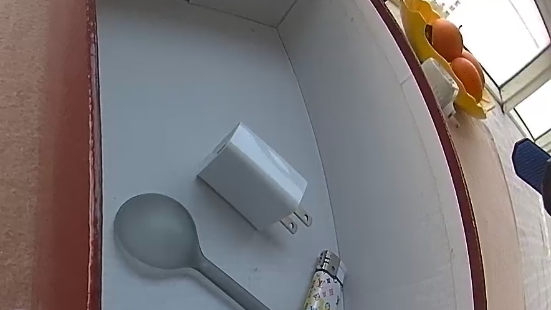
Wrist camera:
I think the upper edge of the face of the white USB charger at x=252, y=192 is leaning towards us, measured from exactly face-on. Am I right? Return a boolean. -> true
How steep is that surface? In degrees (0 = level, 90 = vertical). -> 85°
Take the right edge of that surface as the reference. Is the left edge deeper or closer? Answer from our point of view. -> deeper
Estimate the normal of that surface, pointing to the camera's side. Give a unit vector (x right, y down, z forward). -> [-0.19, 0.65, -0.74]
